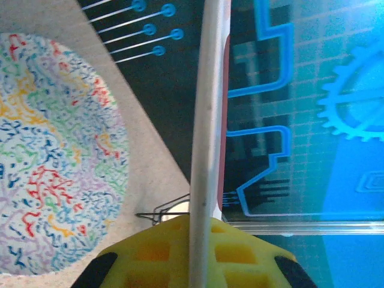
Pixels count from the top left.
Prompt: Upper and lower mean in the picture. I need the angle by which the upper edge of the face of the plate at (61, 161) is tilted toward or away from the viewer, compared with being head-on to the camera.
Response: away by 6 degrees

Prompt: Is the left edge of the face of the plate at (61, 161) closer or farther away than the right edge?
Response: closer

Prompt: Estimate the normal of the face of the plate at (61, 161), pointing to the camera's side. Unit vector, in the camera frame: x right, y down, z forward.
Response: (0.95, -0.11, -0.29)

